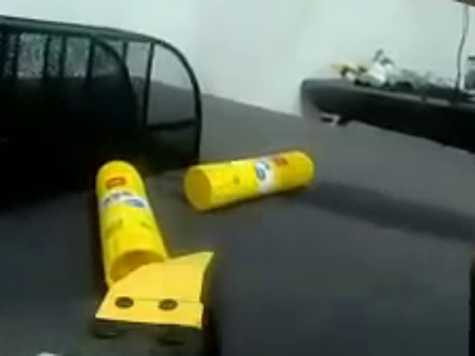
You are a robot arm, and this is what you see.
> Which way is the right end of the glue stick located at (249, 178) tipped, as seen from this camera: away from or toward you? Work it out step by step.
Ends: right (313, 165); left (184, 189)
Axis, left to right (right, down, forward): [0.73, -0.14, 0.66]
Result: Away from me.
